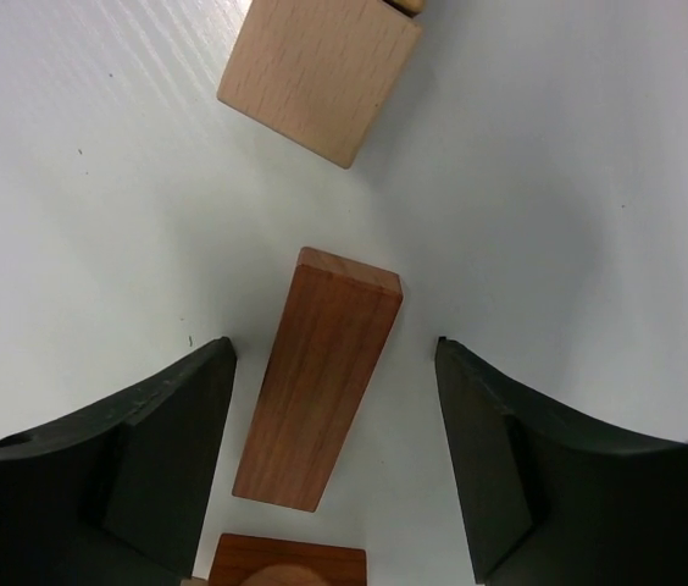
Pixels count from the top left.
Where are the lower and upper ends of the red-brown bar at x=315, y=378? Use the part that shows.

x=270, y=507 and x=356, y=260

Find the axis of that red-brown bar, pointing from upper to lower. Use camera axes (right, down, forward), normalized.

(-0.30, 0.85, 0.43)

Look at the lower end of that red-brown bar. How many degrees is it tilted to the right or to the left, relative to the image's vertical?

left by 19°

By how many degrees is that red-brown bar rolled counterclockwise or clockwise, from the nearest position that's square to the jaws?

CW by 20°

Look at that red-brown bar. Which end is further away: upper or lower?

lower

